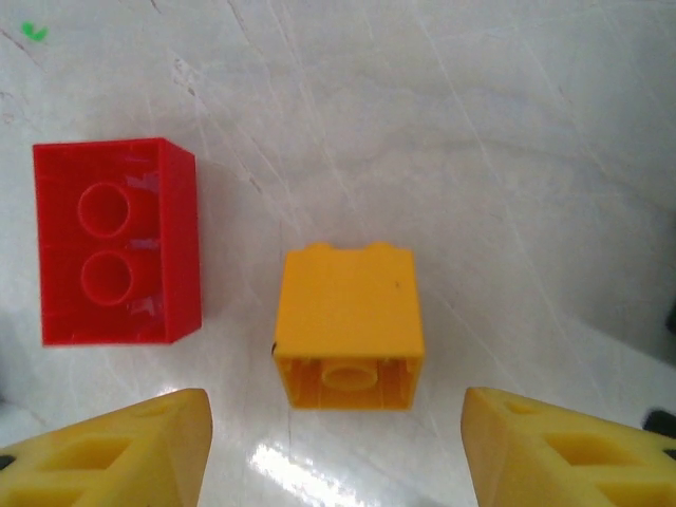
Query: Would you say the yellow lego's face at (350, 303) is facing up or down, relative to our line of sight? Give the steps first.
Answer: Normal (right, down, forward): [-0.04, -0.65, -0.76]
Result: up
